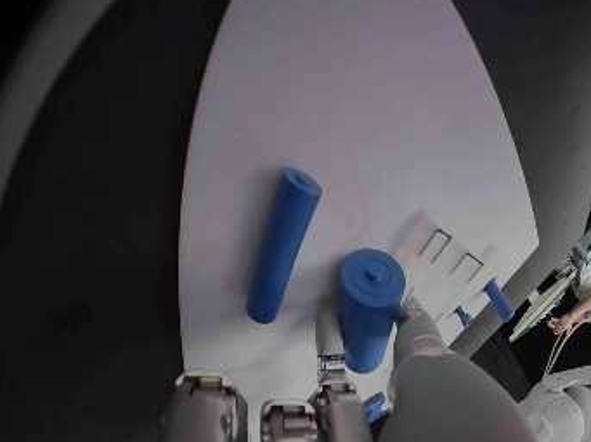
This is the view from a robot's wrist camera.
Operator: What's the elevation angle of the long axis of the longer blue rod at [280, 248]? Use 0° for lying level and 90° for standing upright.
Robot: 0°.
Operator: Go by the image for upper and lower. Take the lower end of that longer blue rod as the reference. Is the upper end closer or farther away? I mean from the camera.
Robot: Closer.
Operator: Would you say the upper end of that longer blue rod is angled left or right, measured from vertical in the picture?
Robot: Right.
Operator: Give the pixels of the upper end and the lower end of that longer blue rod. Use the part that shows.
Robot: [306, 174] and [259, 323]
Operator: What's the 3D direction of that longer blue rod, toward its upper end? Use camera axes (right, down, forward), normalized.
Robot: x=0.36, y=-0.84, z=-0.40
